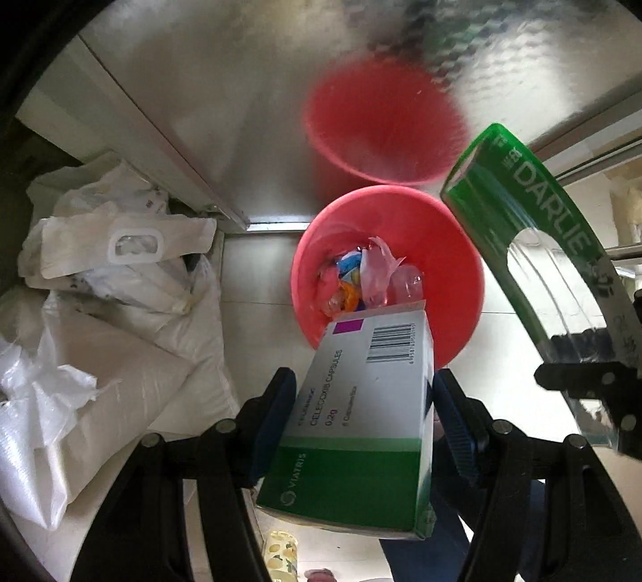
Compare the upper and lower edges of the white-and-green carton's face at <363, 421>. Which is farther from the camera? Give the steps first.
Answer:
Normal (right, down, forward): [-0.31, -0.85, -0.43]
Result: Upper.
